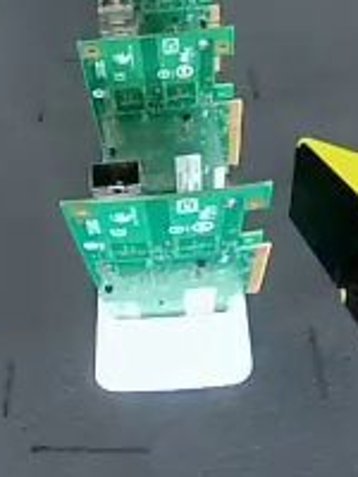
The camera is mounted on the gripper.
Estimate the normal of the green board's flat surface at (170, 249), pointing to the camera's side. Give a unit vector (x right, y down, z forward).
x=0.07, y=0.89, z=-0.46
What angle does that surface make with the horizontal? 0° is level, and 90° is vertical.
90°.
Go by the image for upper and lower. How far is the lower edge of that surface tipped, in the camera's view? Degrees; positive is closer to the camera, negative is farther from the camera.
-64
